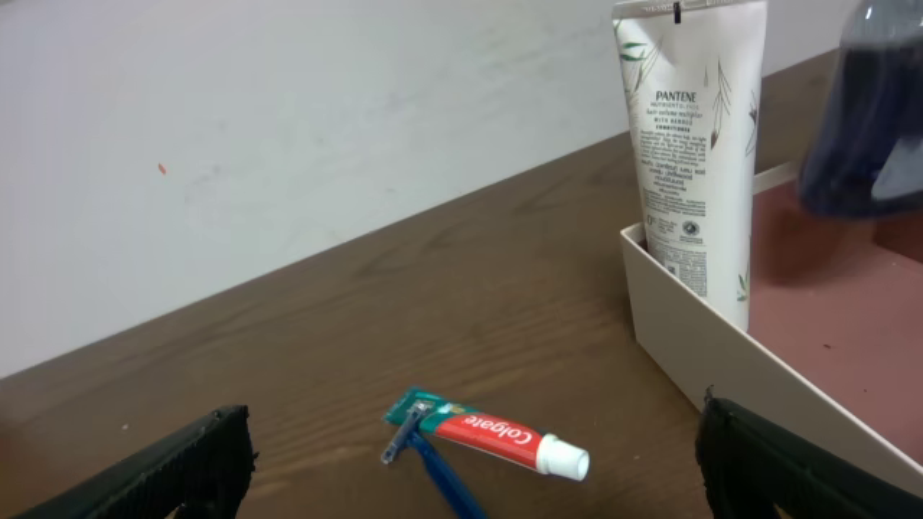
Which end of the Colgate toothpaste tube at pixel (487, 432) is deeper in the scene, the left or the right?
Left.

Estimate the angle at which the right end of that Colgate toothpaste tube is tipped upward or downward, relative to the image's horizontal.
Down by 20 degrees.

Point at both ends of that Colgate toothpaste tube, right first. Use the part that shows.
(587, 470) and (392, 397)

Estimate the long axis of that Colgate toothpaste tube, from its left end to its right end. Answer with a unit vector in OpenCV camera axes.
x=0.75, y=0.05, z=-0.66

